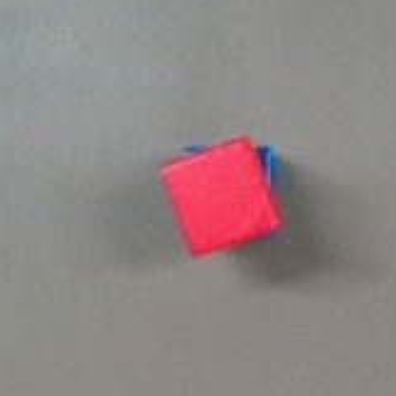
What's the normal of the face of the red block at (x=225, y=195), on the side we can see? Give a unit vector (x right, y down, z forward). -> x=-0.20, y=0.05, z=-0.98
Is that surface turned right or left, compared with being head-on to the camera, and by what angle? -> left by 10°
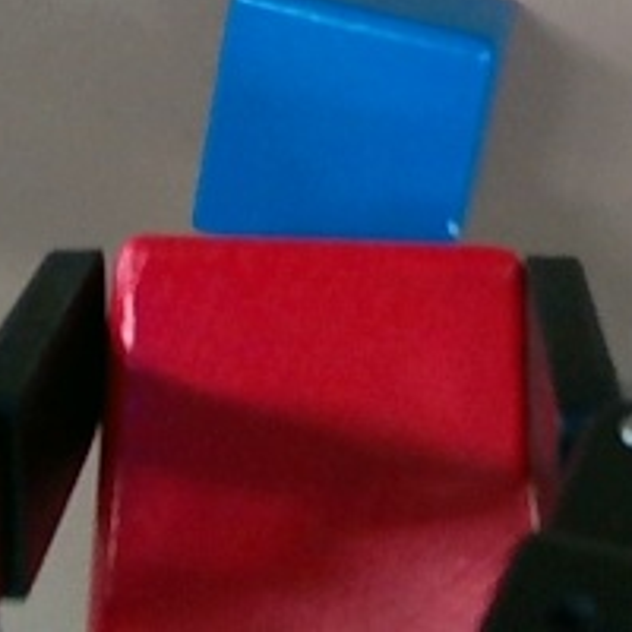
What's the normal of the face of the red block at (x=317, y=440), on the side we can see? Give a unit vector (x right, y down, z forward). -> x=-0.01, y=0.15, z=-0.99
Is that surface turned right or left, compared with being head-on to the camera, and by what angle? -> 0°
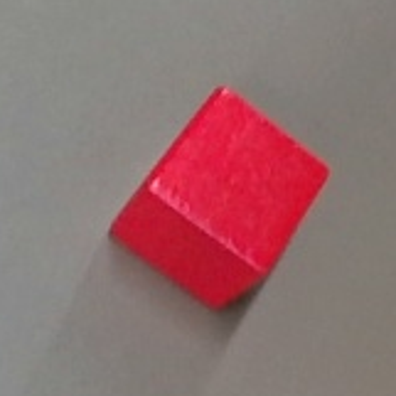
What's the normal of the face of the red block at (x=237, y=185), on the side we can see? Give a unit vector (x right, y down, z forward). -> x=0.32, y=-0.32, z=-0.89
